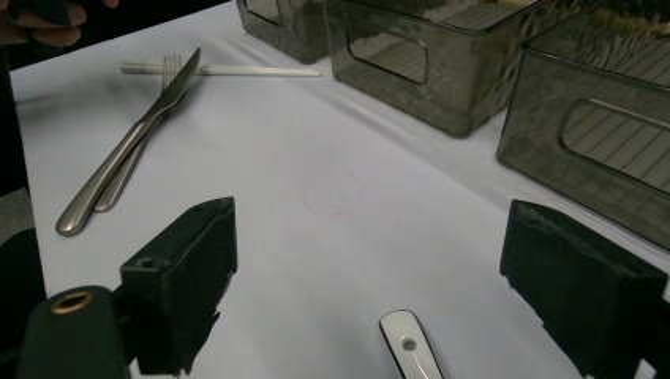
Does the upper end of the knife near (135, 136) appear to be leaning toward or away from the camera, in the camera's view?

Away

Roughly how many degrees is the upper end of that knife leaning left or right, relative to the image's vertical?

Right by 40 degrees

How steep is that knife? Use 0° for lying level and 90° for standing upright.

4 degrees

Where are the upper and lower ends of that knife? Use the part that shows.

(205, 52) and (56, 231)

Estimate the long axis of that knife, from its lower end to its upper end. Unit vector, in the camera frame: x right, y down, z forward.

[0.21, -0.77, 0.61]

